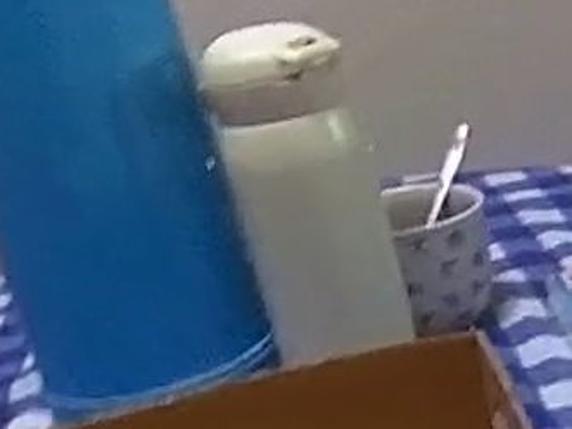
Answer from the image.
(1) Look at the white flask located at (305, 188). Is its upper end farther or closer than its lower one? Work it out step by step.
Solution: Ends: upper (259, 24); lower (347, 354)
Axis, lower to upper (right, down, forward): x=-0.23, y=-0.93, z=-0.28
Result: closer
